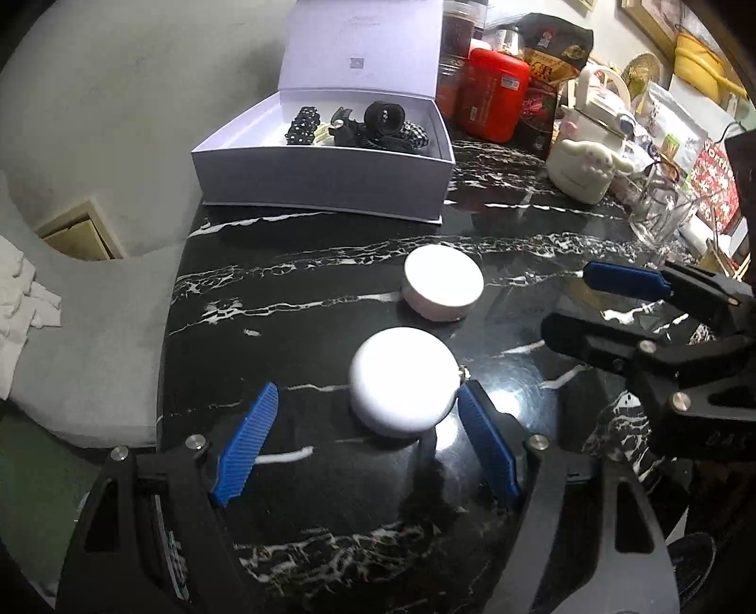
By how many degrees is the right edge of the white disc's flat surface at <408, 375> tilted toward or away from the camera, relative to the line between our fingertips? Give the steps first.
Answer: Normal (right, down, forward): (0.05, -0.57, -0.82)
Line between the fingertips: (1.00, 0.01, 0.05)
Result: away from the camera by 1 degree
